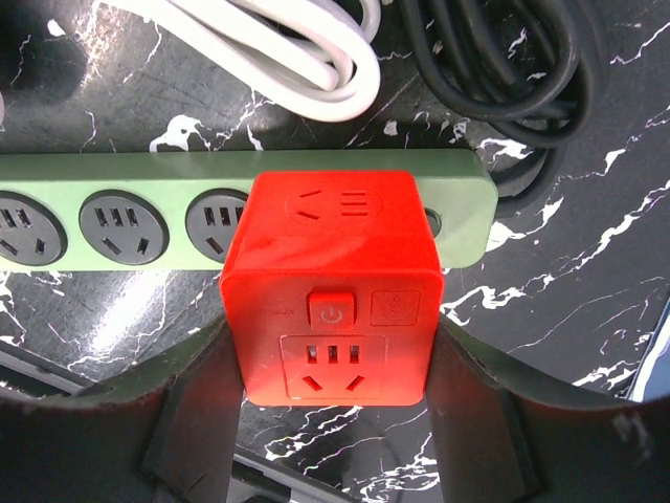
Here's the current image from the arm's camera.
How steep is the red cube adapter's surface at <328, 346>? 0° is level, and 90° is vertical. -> 1°.
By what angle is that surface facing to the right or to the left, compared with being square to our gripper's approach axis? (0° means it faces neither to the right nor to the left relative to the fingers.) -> 0°.
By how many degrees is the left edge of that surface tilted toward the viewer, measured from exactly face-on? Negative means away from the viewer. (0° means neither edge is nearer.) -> -1
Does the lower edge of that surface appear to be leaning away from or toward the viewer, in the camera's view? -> Away from the viewer.
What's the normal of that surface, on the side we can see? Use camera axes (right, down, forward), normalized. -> (0.00, 0.56, -0.83)
